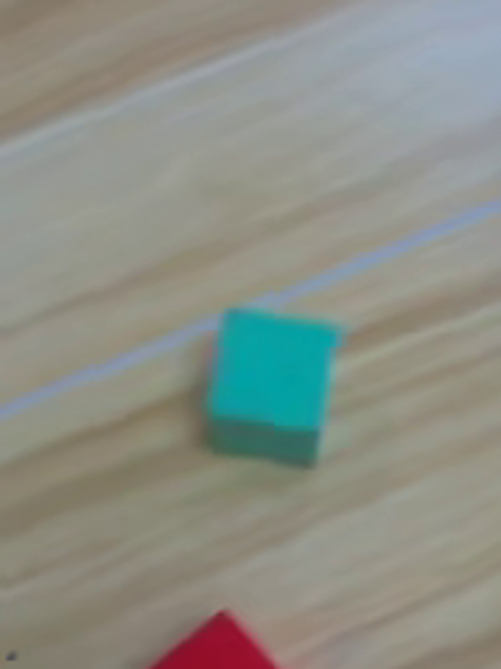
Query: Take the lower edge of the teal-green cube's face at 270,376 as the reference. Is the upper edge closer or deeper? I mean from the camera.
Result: deeper
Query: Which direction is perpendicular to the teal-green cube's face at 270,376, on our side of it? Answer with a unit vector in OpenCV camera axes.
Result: [-0.02, -0.43, -0.90]
